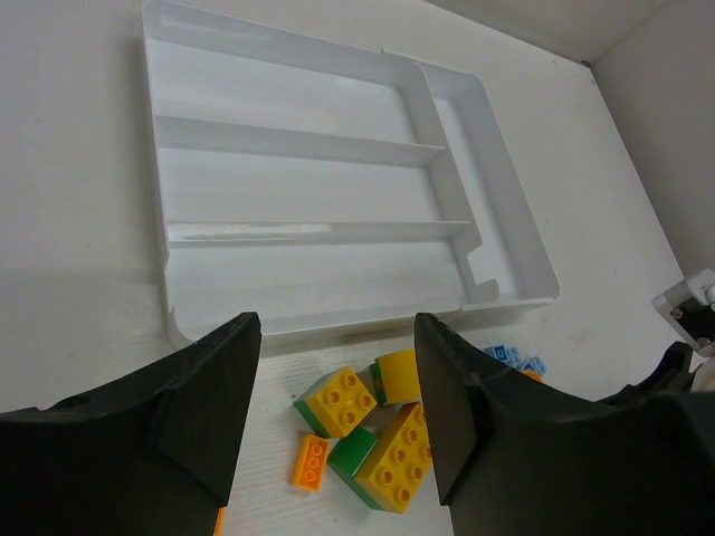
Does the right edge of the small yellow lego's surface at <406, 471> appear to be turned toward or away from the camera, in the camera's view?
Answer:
away
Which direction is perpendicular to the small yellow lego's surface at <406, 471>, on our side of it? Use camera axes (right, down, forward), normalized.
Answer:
x=0.43, y=-0.39, z=-0.81
